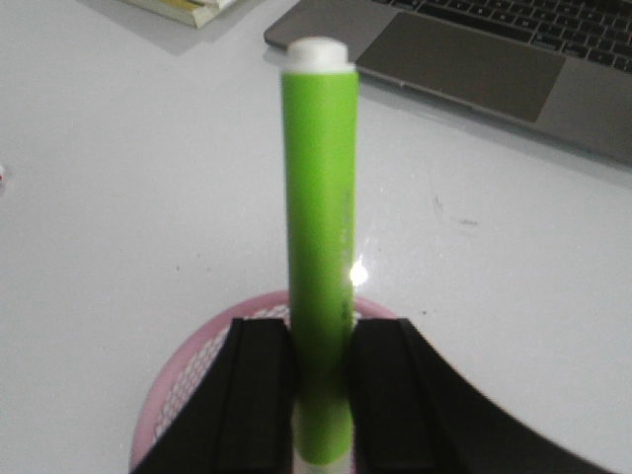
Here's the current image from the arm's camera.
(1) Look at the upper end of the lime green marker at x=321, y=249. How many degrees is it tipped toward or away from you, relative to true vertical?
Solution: Away by 32 degrees
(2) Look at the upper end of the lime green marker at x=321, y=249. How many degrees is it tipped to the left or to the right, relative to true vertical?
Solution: Right by 1 degree
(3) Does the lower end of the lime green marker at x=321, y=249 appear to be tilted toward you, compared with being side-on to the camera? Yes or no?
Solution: No
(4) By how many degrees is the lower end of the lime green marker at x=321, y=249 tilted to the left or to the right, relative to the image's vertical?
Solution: 0 degrees
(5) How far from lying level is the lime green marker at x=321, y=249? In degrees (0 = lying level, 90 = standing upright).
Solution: 58 degrees
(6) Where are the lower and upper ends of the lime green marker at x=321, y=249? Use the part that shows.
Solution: x=322, y=471 and x=319, y=37
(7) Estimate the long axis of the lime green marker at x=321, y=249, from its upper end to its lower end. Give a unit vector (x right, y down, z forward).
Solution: (0.01, 0.91, 0.41)
